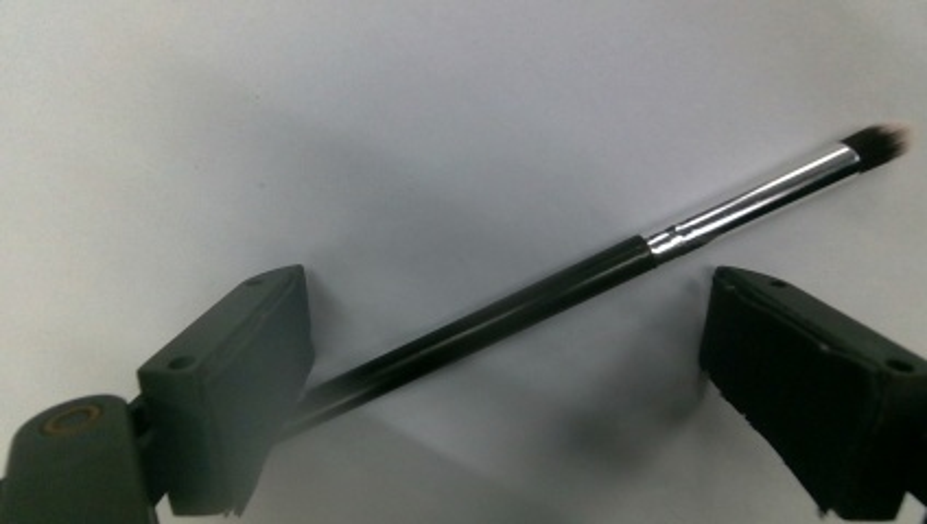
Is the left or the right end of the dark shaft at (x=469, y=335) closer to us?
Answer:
the right end
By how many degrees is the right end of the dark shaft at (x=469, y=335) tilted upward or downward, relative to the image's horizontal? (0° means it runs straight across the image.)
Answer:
upward by 25 degrees
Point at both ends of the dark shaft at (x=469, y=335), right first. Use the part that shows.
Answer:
(x=650, y=249) and (x=280, y=423)
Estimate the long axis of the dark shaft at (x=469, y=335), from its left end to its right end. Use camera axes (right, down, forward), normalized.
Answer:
[0.89, -0.44, -0.09]
